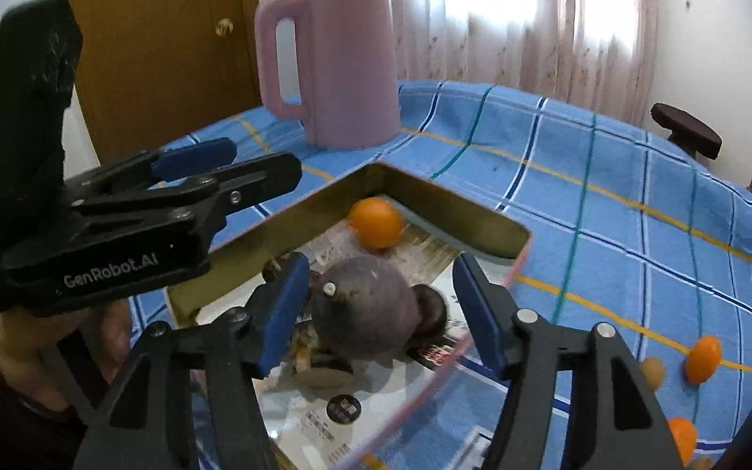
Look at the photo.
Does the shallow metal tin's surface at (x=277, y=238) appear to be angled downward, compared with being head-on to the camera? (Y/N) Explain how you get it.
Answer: Normal (right, down, forward): (0.71, 0.53, -0.47)
Result: Y
